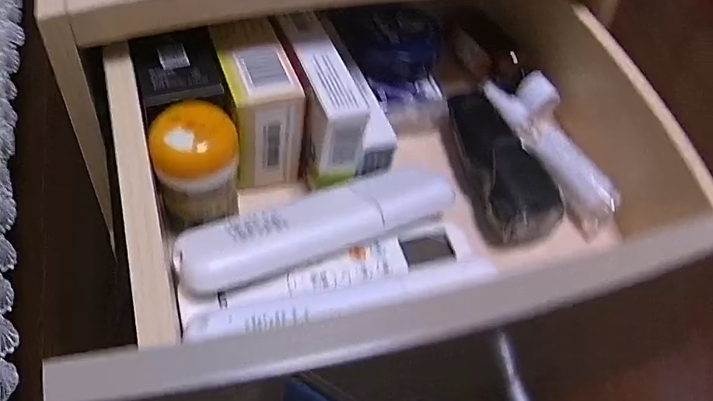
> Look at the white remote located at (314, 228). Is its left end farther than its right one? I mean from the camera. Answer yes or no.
no
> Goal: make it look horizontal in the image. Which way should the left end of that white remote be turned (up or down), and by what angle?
turn it up by 19°
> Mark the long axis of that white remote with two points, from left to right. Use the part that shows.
(176, 275) and (450, 179)
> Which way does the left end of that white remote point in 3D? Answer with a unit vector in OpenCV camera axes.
[-0.83, 0.28, -0.47]
